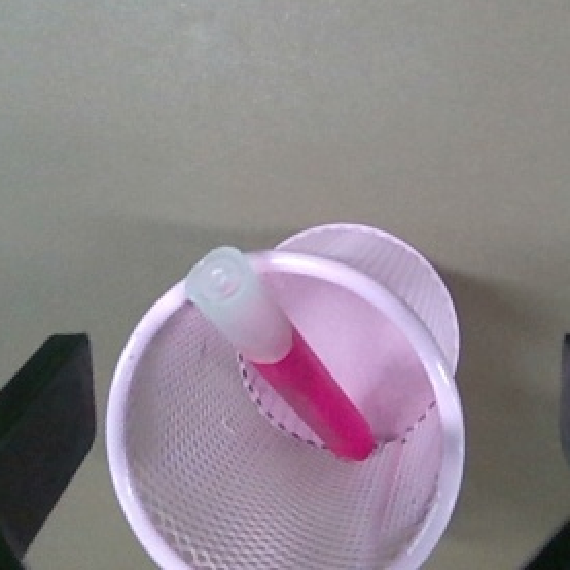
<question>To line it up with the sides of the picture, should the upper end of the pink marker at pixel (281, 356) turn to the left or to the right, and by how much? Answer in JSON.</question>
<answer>{"turn": "right", "degrees": 40}</answer>
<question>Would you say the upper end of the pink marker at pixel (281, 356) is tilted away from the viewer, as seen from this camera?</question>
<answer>no</answer>
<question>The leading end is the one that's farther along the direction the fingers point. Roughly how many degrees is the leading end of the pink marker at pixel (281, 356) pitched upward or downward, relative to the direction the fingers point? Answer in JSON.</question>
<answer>{"direction": "down", "degrees": 46}</answer>
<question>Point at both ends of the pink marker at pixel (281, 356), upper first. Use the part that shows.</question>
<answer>(201, 259) and (365, 457)</answer>
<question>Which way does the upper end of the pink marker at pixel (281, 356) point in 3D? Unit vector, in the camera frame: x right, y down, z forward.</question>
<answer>[-0.32, -0.45, -0.83]</answer>
